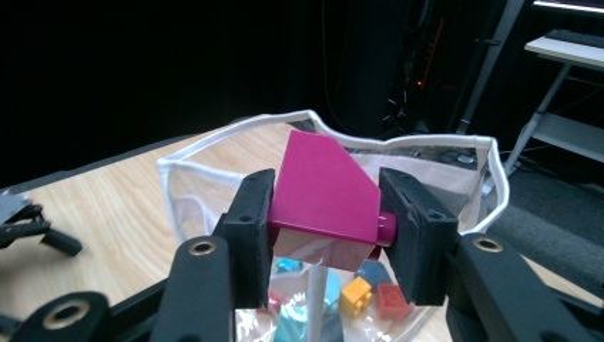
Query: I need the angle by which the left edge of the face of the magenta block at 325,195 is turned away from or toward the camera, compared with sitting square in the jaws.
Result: 6 degrees toward
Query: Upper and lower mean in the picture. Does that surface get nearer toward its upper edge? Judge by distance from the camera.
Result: No
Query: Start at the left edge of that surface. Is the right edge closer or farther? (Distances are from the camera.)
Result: Farther
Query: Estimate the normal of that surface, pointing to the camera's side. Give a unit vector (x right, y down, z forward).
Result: (0.11, -0.61, -0.79)
